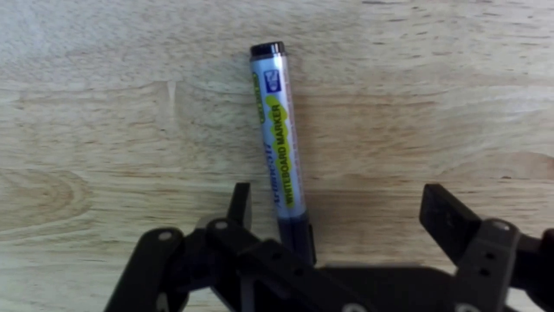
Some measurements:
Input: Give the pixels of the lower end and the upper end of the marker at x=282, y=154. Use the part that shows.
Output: x=301, y=265 and x=264, y=43
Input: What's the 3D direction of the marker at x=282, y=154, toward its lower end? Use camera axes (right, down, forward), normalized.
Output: (0.16, 0.94, 0.30)
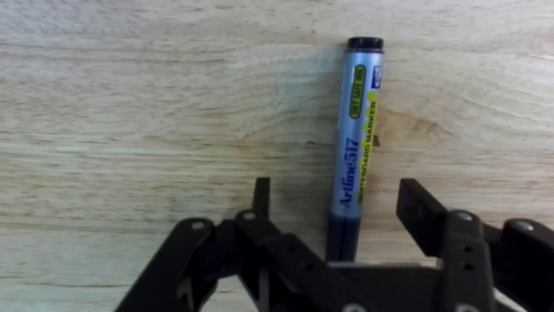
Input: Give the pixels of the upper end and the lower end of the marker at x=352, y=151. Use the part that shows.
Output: x=366, y=37 and x=339, y=262
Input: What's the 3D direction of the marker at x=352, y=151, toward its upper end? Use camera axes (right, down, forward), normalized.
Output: (0.06, -0.97, -0.25)
